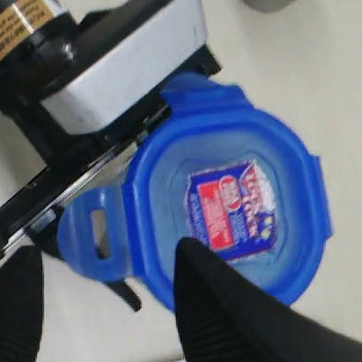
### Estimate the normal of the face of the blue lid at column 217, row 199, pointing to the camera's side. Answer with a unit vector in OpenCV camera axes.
x=0.38, y=-0.10, z=-0.92

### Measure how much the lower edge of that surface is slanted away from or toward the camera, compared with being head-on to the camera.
4 degrees toward the camera

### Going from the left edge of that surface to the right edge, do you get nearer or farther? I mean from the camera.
Farther

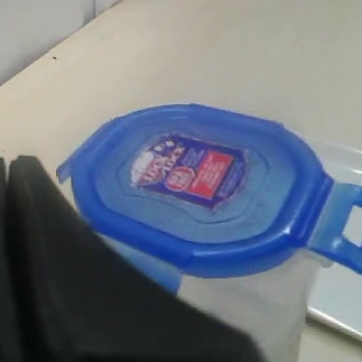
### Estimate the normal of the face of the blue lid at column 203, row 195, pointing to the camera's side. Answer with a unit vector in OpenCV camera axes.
x=0.00, y=-0.77, z=-0.63

